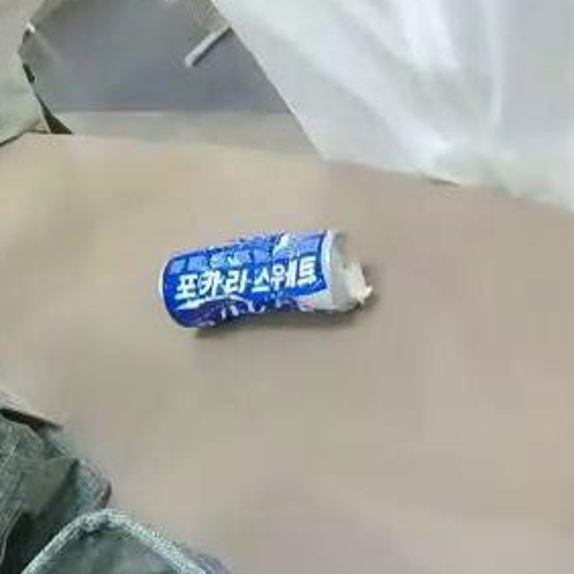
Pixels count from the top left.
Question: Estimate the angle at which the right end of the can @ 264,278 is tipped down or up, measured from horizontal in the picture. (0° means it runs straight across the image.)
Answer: Up by 8 deg

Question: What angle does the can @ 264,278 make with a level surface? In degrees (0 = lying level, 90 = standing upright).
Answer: 2 deg

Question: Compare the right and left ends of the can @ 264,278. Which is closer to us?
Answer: Right

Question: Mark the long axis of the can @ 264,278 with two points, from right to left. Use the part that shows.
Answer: 368,264 and 161,294

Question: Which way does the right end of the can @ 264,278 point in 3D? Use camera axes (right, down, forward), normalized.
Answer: [0.89, -0.13, -0.43]

